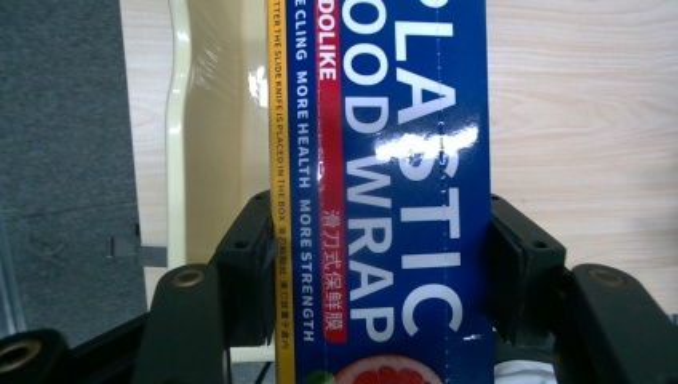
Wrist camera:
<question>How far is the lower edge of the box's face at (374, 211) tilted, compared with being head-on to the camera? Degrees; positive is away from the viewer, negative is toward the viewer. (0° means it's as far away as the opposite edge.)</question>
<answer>3</answer>
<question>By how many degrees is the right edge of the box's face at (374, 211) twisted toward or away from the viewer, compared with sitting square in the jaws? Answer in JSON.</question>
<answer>{"direction": "away", "degrees": 3}</answer>
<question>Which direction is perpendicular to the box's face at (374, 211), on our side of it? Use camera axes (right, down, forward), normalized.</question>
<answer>x=0.05, y=-0.01, z=-1.00</answer>
